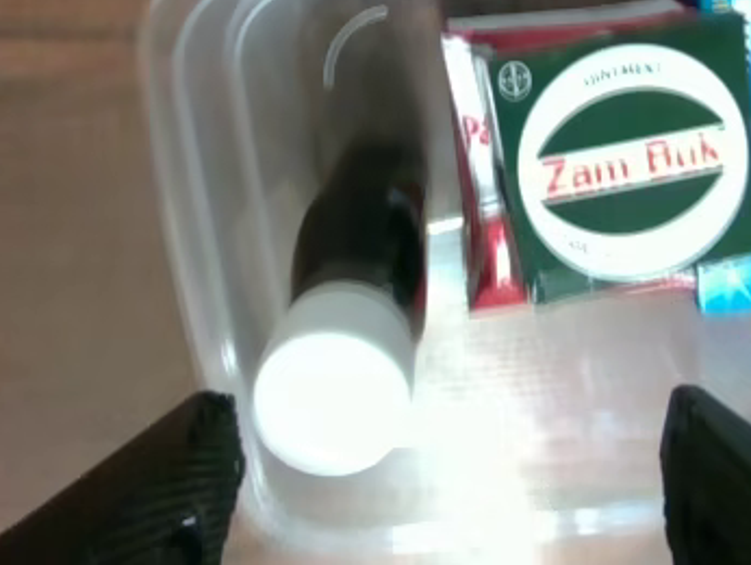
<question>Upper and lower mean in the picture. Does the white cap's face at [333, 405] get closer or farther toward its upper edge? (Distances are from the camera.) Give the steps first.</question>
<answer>Normal (right, down, forward): (-0.06, 0.39, -0.92)
Result: Closer</answer>
